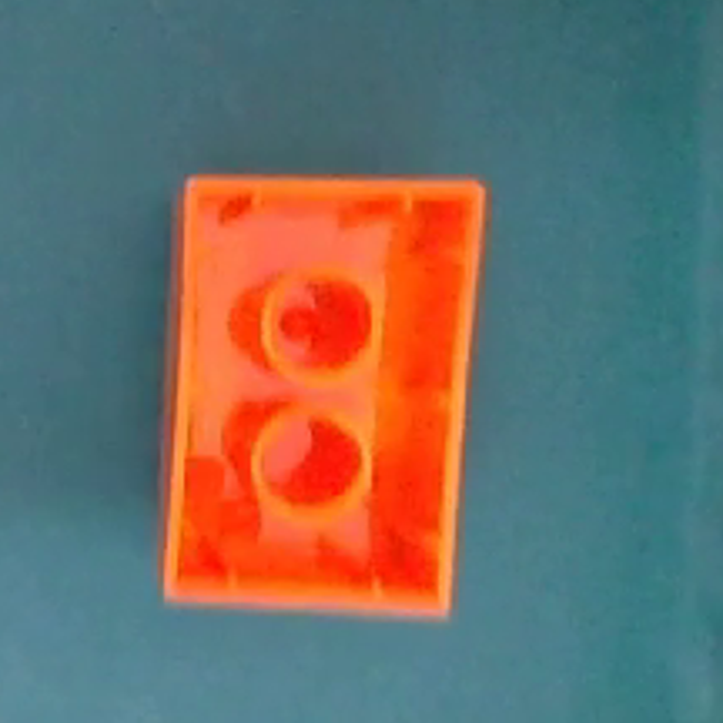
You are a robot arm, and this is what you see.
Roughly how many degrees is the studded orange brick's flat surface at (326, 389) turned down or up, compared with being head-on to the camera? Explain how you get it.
Normal (right, down, forward): [0.13, 0.07, -0.99]
Result: Down by 5 deg.

